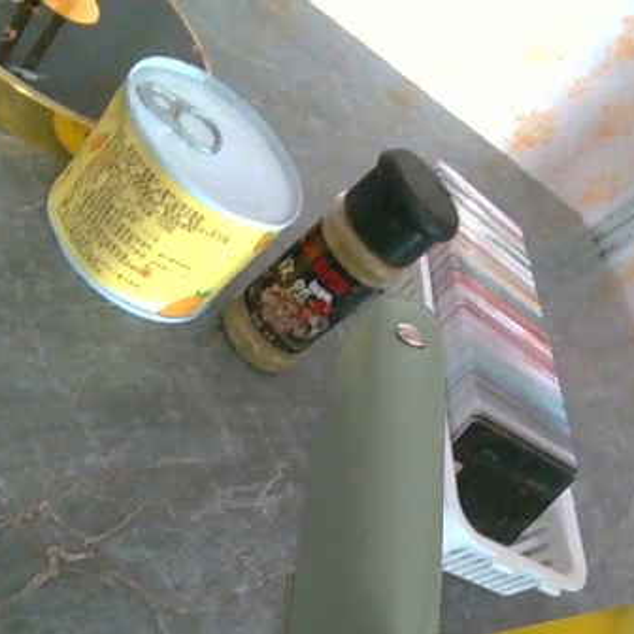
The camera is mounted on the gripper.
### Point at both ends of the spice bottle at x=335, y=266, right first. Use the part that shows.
x=435, y=175 and x=239, y=353

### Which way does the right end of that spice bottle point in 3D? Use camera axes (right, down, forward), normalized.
[0.65, -0.56, -0.51]

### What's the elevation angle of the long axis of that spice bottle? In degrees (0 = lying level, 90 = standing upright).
88°

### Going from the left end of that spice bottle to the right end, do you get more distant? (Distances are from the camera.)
No

